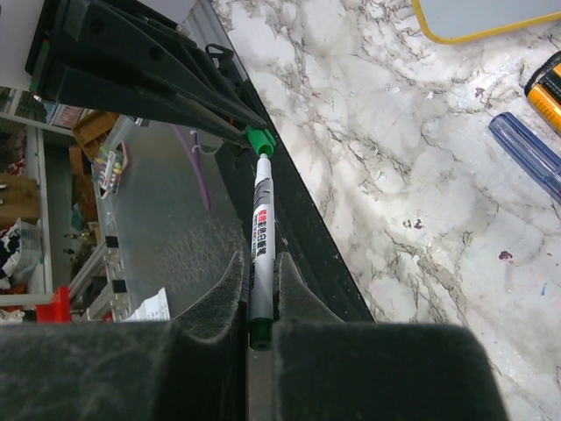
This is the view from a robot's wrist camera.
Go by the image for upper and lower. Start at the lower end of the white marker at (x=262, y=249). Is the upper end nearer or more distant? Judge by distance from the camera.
more distant
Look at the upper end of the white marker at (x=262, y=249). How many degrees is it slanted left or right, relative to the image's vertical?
right by 1°
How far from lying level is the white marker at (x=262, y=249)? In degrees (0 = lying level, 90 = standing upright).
31°
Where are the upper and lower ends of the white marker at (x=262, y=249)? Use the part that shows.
(x=264, y=153) and (x=261, y=350)
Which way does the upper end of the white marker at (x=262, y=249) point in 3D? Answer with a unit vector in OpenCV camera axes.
[-0.03, -0.56, 0.83]
